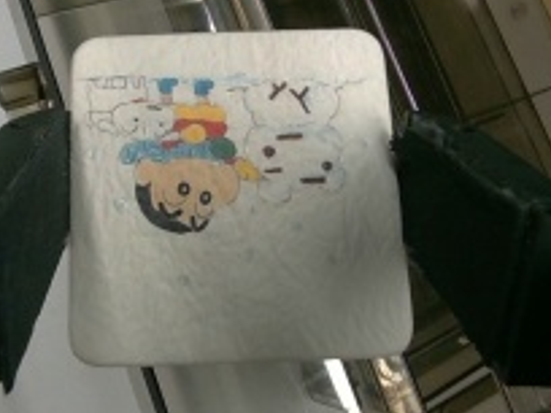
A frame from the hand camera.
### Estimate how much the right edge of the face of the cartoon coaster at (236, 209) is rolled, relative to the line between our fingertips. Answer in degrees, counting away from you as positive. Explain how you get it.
Normal (right, down, forward): [0.14, 0.01, -0.99]
Line between the fingertips: [0.99, -0.01, 0.16]
Result: -1

